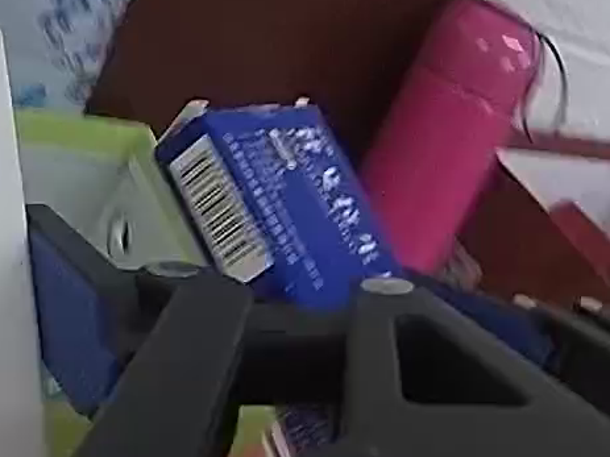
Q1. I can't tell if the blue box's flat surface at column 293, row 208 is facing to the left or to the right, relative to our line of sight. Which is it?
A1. right

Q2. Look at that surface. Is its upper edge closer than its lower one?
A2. no

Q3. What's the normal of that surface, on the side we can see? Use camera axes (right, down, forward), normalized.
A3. x=0.62, y=-0.52, z=-0.59

